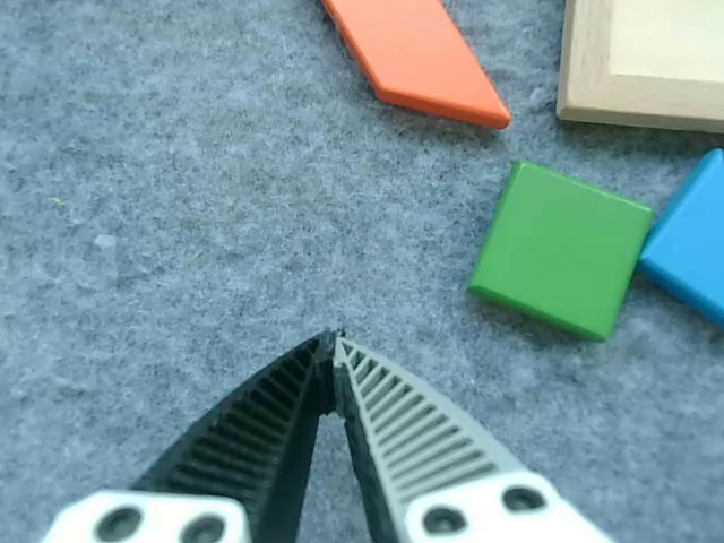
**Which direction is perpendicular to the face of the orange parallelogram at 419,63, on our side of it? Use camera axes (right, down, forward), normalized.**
x=-0.06, y=-0.08, z=-0.99

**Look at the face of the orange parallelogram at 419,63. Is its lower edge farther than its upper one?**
No.

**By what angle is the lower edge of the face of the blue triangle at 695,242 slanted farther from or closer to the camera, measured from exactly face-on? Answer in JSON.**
{"direction": "closer", "degrees": 9}

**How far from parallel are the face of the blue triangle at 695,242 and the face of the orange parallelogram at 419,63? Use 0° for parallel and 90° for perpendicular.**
2°.

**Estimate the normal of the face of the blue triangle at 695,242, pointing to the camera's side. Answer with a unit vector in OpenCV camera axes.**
x=-0.08, y=-0.09, z=-0.99

